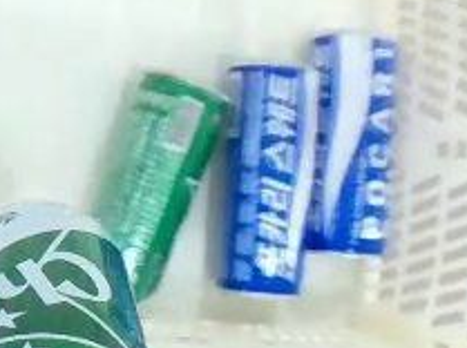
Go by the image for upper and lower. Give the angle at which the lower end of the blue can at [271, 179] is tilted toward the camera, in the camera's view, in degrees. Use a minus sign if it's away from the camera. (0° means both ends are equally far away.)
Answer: 1
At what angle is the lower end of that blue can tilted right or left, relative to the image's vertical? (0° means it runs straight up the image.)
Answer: Left by 3°
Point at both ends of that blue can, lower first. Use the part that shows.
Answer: [264, 293] and [274, 65]
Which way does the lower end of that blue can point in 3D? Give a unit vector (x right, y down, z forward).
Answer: (-0.05, 1.00, -0.02)
